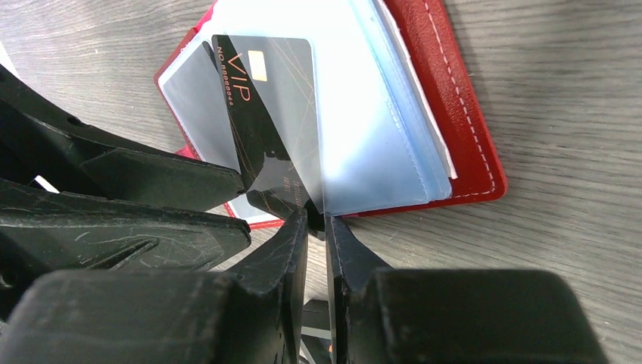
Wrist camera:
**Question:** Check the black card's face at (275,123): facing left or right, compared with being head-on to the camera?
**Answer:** Left

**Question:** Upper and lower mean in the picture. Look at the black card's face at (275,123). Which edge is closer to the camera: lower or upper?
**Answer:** Upper

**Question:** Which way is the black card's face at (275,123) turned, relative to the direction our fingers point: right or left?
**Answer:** Left

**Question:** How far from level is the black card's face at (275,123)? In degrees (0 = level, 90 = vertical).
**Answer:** 1 degree

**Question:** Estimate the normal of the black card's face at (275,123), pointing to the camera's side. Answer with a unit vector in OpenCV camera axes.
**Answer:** (-0.61, 0.42, -0.67)

